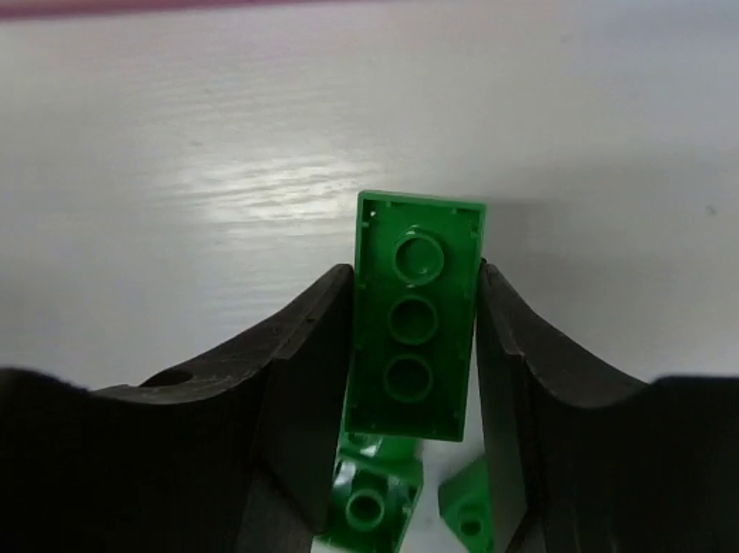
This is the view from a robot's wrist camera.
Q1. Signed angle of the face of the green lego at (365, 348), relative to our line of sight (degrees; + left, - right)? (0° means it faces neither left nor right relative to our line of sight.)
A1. 8

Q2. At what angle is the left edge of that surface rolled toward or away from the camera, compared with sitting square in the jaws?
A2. 0 degrees.

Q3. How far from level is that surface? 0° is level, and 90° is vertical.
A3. 4 degrees.

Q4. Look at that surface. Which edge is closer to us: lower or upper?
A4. The upper edge.

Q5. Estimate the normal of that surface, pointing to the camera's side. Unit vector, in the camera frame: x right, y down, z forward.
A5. [-0.13, 0.16, -0.98]

